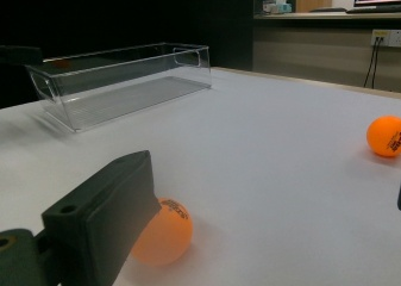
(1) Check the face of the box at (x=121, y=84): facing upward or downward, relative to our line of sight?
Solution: Downward.
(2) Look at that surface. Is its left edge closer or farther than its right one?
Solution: Closer.
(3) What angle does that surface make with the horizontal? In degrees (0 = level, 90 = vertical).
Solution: 79°.
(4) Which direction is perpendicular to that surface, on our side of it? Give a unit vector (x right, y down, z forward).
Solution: x=0.65, y=0.44, z=-0.62
